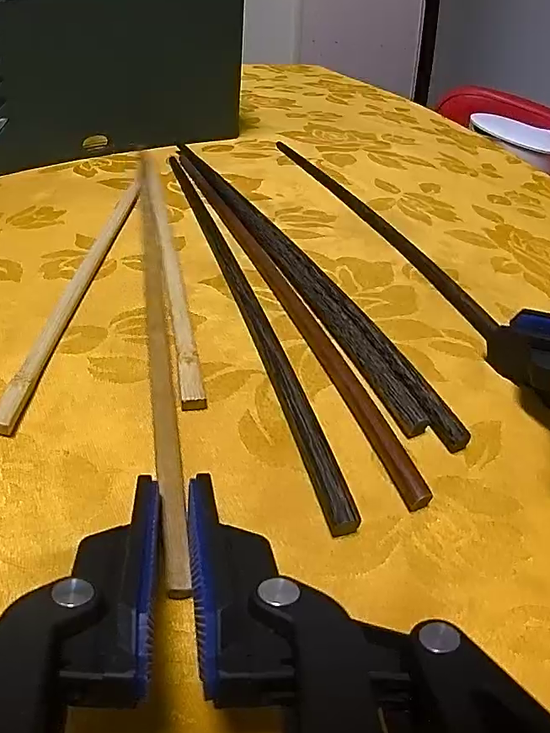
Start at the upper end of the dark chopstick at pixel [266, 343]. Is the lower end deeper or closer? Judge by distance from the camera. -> closer
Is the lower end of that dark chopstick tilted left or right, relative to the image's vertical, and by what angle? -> 25 degrees right
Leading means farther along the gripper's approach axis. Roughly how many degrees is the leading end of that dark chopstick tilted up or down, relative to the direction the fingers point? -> 27 degrees up
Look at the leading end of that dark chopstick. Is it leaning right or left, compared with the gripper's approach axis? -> left
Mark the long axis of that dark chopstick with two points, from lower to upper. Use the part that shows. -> [351, 533] and [172, 158]
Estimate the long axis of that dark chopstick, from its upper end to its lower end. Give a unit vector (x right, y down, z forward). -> [0.31, 0.66, -0.69]
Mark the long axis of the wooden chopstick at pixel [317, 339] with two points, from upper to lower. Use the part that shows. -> [198, 179] and [423, 507]
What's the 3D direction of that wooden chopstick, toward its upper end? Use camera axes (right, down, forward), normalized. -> [-0.37, -0.65, 0.66]
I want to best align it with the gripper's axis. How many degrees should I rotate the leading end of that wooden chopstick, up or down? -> turn it 27 degrees down
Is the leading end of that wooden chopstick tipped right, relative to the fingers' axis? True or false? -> false
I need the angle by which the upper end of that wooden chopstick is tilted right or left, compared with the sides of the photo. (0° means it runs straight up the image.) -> 34 degrees left
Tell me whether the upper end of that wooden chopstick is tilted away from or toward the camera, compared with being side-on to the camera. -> away
